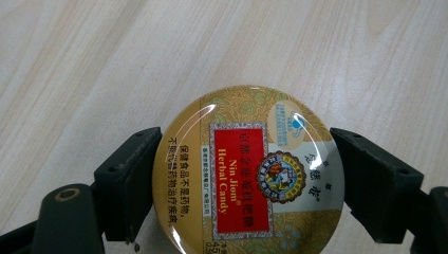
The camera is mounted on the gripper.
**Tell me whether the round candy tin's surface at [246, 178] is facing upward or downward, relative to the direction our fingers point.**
Up.

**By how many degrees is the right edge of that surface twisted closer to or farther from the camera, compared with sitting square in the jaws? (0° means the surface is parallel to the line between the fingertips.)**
2 degrees farther.

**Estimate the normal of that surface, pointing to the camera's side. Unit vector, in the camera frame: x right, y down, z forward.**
(0.03, -0.18, -0.98)

